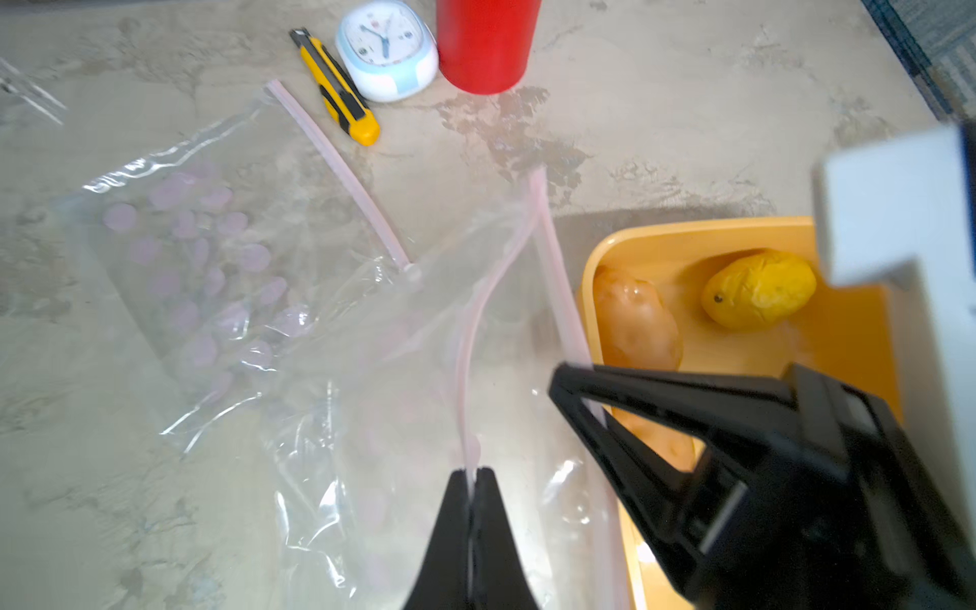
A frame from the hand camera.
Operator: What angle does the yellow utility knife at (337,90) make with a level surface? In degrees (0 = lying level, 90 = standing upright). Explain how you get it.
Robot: Ends: upper (298,25); lower (371,145)
Axis, lower to upper (right, down, forward): (-0.54, -0.82, 0.18)
Up: (0.11, -0.27, -0.96)
Result: 1 degree
